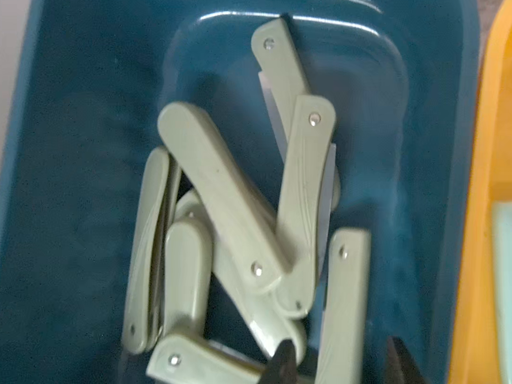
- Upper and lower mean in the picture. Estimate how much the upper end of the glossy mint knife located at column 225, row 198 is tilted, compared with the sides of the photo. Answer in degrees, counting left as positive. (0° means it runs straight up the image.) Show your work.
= Ends: upper column 173, row 102; lower column 273, row 288
Result: 28
